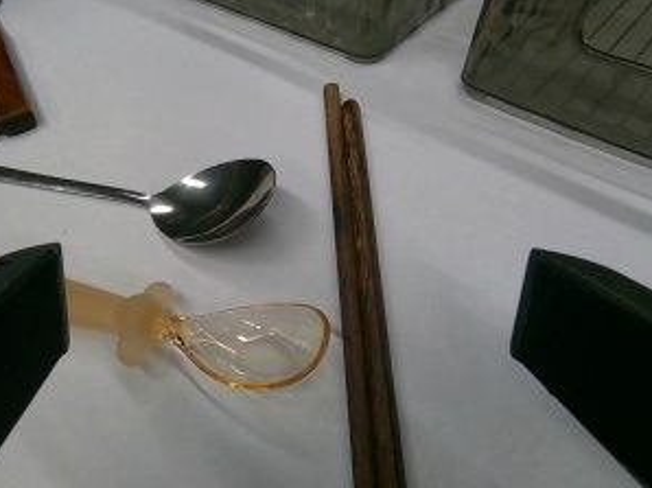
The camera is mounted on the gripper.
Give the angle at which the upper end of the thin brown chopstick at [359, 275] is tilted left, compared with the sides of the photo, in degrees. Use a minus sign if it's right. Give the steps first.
Ends: upper [338, 82]; lower [381, 487]
Result: 6
